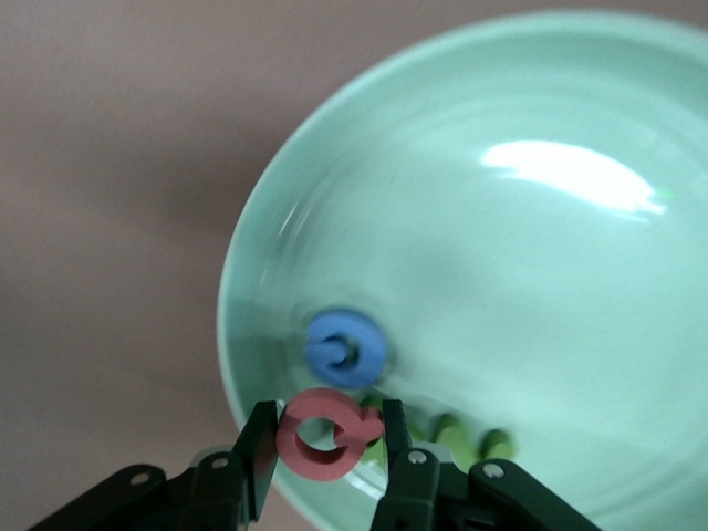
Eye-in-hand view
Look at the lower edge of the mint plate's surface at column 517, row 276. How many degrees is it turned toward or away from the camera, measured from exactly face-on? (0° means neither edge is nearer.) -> away from the camera by 13 degrees
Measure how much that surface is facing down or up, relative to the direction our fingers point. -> down by 5 degrees
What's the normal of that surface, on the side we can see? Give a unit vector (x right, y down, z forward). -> [-0.04, 0.19, -0.98]
